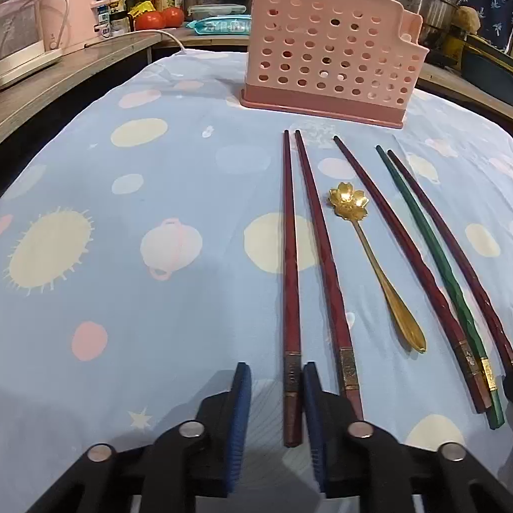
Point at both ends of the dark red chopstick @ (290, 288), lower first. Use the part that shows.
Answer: (292, 447) and (285, 130)
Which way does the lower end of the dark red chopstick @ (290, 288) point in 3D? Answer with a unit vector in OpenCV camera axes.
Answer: x=-0.04, y=0.77, z=-0.64
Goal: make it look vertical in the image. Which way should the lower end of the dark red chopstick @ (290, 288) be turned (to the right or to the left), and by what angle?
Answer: turn it 1° left
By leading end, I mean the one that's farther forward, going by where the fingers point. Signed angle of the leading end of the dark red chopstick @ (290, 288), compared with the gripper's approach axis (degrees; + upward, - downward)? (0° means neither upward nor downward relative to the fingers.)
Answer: 41
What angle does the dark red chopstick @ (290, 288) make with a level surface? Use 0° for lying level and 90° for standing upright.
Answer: 0°
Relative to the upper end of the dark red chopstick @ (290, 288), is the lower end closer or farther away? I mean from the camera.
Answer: closer
